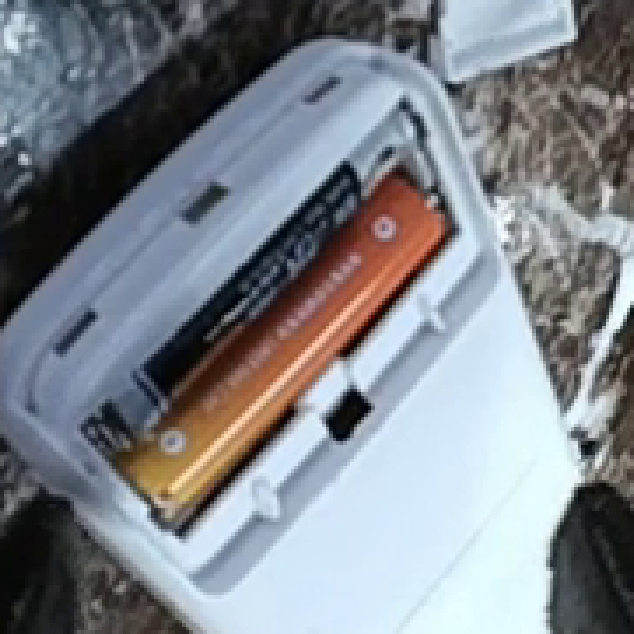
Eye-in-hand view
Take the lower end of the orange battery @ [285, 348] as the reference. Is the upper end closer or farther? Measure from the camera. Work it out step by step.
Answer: Ends: upper [426, 196]; lower [140, 496]
Axis, lower to upper (right, down, forward): x=0.66, y=-0.71, z=0.23
Result: farther
